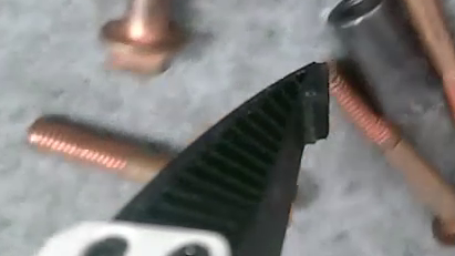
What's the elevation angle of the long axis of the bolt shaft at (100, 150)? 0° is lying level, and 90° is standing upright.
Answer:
5°.
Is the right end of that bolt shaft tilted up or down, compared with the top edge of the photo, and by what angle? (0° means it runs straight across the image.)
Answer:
Down by 18°.
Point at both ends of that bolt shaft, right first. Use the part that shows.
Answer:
(165, 171) and (29, 127)
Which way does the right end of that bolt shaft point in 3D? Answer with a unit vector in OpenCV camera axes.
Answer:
x=0.93, y=0.35, z=0.05
